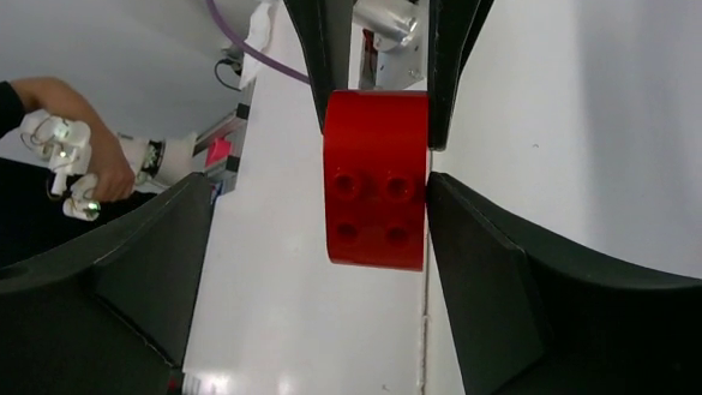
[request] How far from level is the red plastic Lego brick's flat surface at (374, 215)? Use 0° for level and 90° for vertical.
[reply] 58 degrees
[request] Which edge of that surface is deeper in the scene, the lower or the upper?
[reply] the lower edge
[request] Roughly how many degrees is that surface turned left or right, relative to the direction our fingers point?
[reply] 15 degrees left
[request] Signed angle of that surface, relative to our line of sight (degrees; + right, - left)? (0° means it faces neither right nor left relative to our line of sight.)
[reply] -9
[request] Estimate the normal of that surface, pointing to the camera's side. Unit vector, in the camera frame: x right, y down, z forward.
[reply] x=-0.17, y=0.46, z=-0.87
